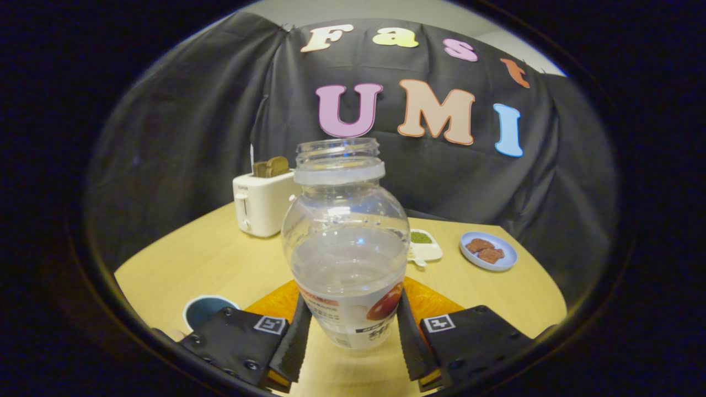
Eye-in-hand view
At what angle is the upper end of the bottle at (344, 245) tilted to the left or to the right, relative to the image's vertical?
7 degrees left
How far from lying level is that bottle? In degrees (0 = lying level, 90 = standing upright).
69 degrees
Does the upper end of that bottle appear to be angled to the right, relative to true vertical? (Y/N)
N
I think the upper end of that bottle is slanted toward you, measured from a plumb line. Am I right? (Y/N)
N
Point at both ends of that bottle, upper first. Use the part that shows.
(334, 139) and (360, 349)
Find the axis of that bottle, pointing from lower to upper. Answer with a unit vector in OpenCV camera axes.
(-0.08, -1.00, 0.00)
